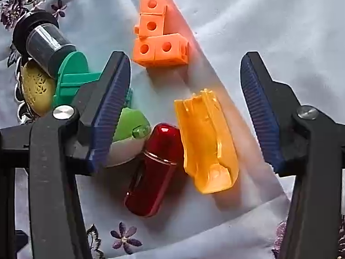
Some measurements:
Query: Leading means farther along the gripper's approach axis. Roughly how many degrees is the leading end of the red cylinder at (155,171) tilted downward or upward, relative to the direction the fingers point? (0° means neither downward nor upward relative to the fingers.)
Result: up by 51 degrees
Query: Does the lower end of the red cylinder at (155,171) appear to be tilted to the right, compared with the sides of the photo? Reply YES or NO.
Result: NO
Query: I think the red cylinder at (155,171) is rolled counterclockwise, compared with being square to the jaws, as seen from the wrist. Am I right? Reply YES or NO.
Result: NO
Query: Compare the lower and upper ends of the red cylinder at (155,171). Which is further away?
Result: lower
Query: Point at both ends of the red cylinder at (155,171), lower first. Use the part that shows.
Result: (137,215) and (172,125)
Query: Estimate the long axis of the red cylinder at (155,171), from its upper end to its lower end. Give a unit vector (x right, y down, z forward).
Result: x=-0.33, y=0.94, z=0.11
